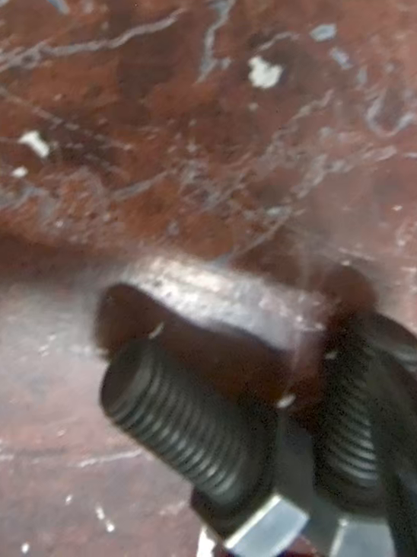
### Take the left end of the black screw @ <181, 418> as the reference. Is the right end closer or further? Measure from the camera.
Further.

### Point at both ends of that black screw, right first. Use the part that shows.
<257, 487> and <113, 357>

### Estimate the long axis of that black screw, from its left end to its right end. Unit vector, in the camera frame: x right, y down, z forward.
(0.70, 0.60, 0.40)

